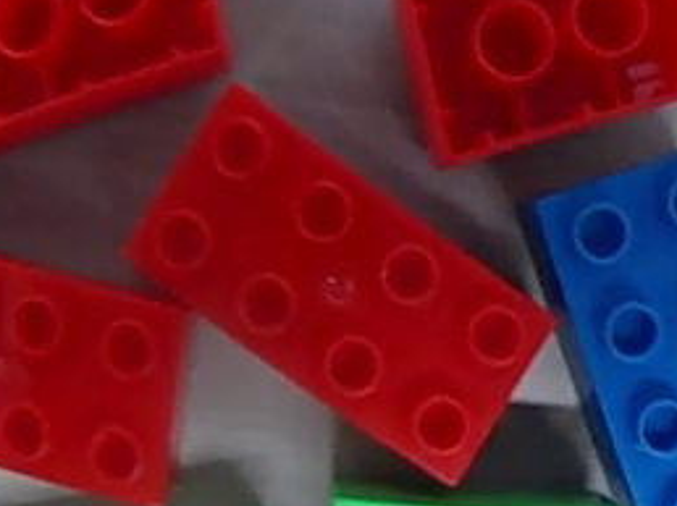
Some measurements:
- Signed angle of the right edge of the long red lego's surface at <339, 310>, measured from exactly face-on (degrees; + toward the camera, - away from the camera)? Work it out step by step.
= Normal (right, down, forward): [0.01, -0.02, -1.00]
Result: -1
